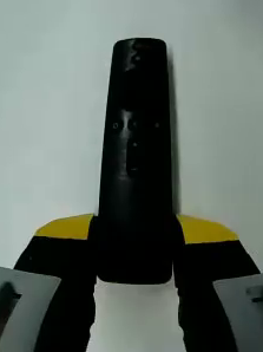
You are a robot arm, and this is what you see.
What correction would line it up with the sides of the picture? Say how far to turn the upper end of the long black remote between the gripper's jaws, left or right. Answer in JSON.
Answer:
{"turn": "left", "degrees": 1}
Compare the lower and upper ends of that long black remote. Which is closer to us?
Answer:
lower
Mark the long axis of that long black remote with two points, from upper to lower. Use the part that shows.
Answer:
(140,38) and (134,283)
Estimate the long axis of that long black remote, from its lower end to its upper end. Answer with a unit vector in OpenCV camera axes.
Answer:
x=0.03, y=-0.98, z=0.19
